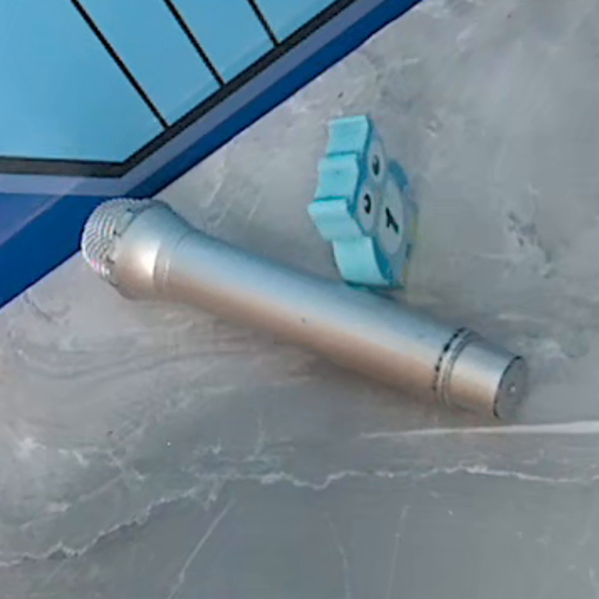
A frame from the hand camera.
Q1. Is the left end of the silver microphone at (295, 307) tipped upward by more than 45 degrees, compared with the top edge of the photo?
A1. no

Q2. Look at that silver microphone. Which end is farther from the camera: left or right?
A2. the left end

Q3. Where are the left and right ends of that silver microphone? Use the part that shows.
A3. (85, 226) and (521, 393)

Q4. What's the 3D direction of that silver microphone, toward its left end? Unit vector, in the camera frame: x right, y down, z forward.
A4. x=-0.80, y=-0.29, z=0.53

